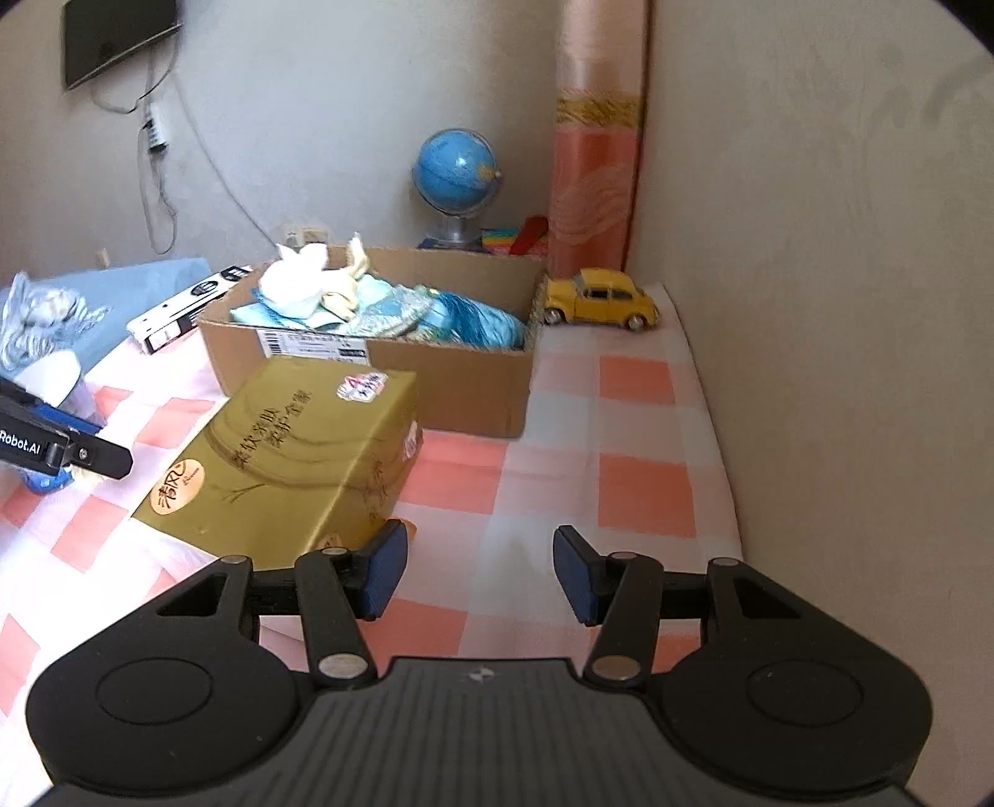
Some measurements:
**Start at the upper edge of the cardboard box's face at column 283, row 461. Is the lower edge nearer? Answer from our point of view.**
yes

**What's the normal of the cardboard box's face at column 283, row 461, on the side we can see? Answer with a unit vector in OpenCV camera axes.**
(0.04, -0.78, -0.63)

